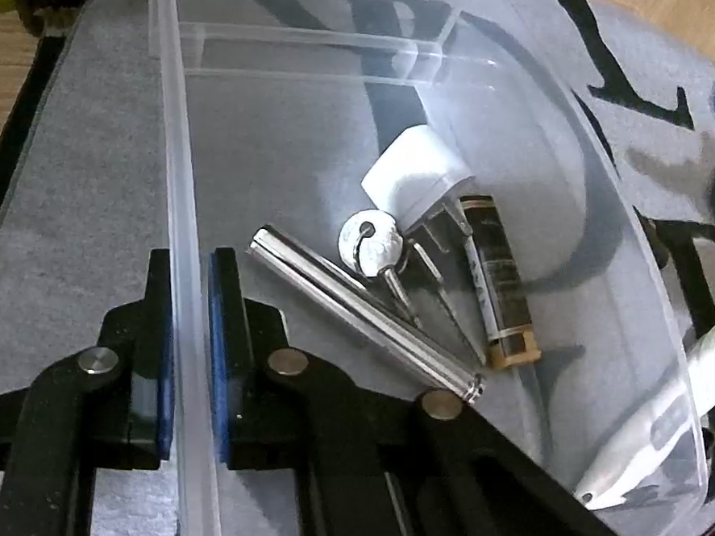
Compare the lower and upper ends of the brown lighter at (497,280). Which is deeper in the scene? the upper end
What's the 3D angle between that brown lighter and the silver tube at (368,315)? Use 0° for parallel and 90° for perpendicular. 47 degrees
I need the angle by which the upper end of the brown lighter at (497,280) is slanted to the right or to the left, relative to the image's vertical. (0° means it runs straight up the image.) to the left by 15 degrees
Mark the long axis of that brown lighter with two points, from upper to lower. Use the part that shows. (471,192) and (518,368)
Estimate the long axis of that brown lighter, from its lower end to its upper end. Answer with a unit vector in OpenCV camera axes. x=-0.18, y=-0.92, z=0.33
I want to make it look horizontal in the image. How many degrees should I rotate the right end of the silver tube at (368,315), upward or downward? turn it upward by 37 degrees
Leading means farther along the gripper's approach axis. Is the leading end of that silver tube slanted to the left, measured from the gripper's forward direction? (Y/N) Y
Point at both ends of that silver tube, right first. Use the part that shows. (479,397) and (256,230)
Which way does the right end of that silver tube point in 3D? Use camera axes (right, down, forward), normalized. x=0.80, y=0.60, z=0.06
